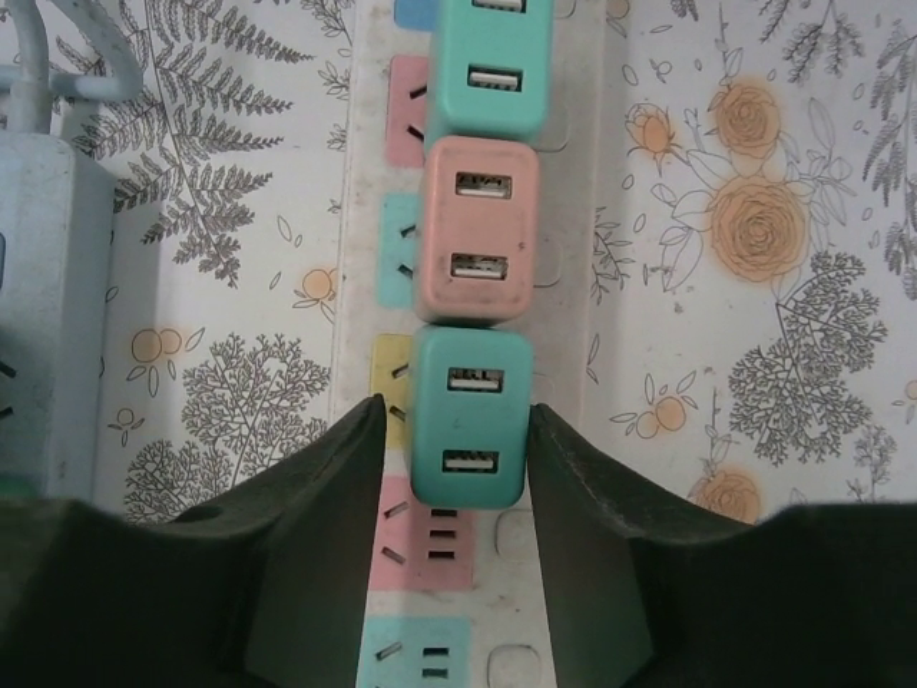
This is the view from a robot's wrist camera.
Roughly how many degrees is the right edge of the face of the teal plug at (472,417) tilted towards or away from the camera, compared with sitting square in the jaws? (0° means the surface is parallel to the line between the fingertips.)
7° away from the camera
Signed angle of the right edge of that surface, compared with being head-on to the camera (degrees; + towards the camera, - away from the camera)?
-8
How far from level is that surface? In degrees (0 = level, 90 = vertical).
3°
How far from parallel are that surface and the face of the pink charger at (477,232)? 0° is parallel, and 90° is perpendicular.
4°
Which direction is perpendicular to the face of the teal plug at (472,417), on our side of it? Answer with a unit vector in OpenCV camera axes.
[0.11, 0.06, -0.99]
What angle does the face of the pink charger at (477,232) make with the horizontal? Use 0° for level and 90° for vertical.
0°
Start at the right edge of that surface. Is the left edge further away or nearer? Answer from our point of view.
nearer
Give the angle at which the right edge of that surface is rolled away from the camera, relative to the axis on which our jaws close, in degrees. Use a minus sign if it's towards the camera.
7
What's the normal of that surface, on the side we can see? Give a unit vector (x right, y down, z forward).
[0.11, 0.00, -0.99]
